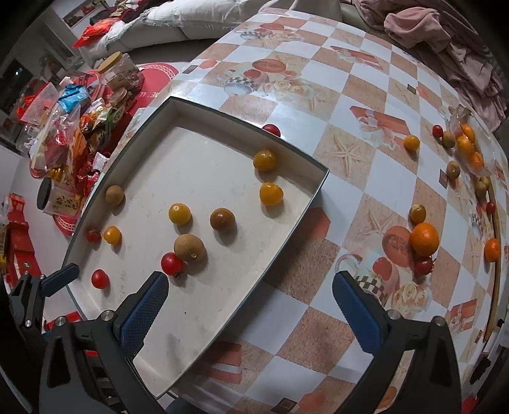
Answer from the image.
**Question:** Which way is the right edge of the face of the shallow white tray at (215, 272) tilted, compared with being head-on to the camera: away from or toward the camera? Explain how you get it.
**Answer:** Normal (right, down, forward): (-0.09, -0.27, -0.96)
Result: toward

